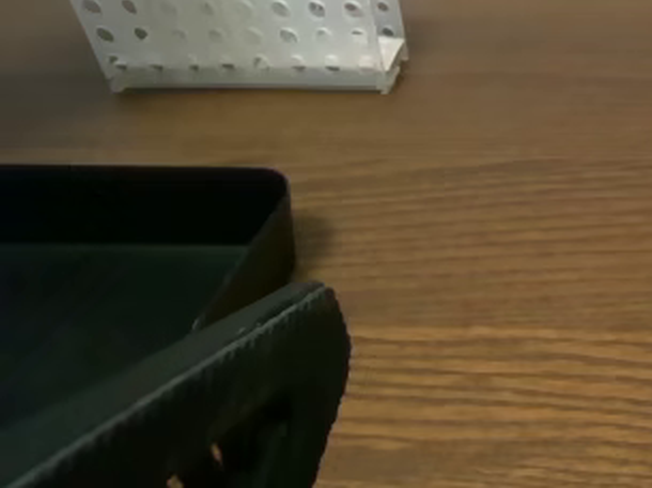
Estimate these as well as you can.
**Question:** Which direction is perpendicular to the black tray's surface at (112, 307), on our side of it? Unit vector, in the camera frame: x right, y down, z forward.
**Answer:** (-0.24, -0.72, -0.64)

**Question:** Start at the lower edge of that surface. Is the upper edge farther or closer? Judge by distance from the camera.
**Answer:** farther

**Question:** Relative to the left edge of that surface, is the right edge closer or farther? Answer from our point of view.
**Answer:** closer

